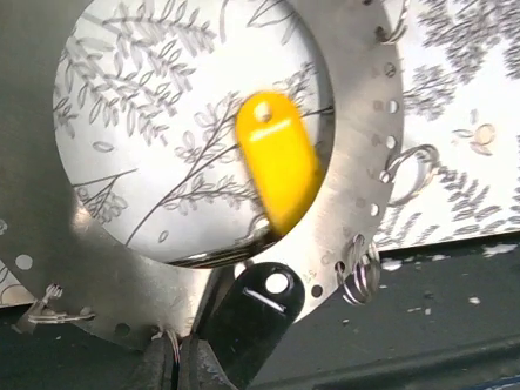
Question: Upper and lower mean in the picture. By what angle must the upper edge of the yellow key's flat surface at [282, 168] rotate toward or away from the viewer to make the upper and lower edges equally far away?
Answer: Turn it 2 degrees away from the viewer.

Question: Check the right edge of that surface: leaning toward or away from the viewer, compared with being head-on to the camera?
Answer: Away.

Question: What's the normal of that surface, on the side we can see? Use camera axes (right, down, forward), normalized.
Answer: x=0.35, y=0.08, z=-0.93

